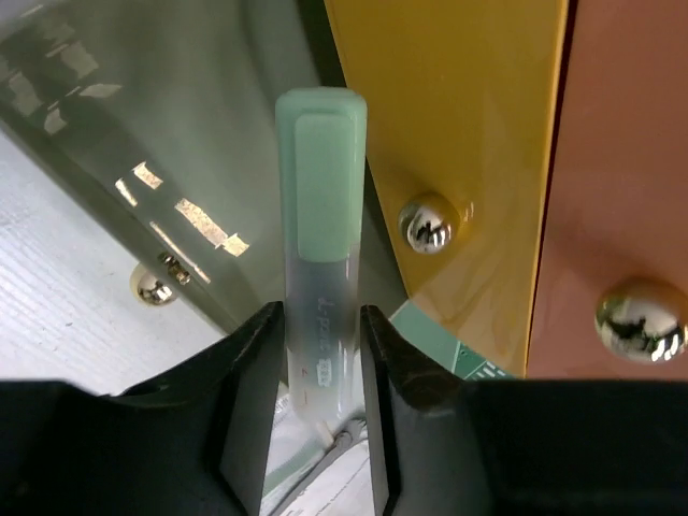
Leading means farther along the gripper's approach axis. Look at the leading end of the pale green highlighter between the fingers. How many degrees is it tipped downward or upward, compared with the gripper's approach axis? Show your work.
Ends: upper (322, 87); lower (320, 431)
Axis, lower to upper (right, down, forward): (0.03, -0.87, -0.50)
Fingers: (0.00, -0.77, 0.64)
Result: Up by 70°

